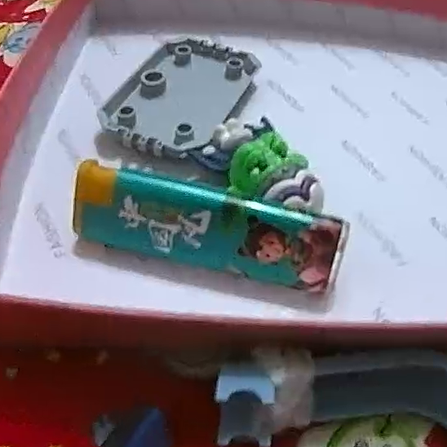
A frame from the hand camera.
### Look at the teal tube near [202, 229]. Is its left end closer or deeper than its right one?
deeper

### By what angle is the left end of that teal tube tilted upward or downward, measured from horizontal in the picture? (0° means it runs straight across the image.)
upward by 13 deg

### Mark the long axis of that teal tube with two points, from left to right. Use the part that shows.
[70, 198] and [336, 261]

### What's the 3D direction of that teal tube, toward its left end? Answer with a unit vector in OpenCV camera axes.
(-0.97, -0.23, 0.12)

